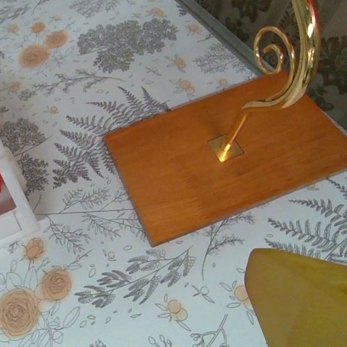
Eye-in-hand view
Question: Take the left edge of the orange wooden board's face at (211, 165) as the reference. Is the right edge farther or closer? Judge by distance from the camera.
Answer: farther

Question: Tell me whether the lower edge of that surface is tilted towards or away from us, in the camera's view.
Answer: towards

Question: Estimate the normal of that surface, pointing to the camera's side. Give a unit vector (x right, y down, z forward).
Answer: (0.12, -0.40, -0.91)

